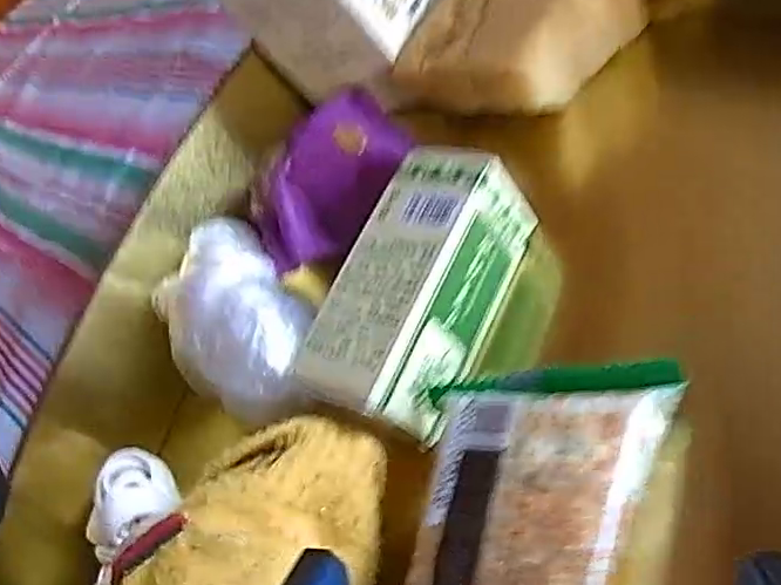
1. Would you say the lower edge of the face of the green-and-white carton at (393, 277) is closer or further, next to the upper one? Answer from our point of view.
Closer
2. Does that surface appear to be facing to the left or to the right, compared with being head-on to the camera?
Left
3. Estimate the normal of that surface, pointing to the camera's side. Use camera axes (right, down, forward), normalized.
(-0.52, -0.48, -0.71)
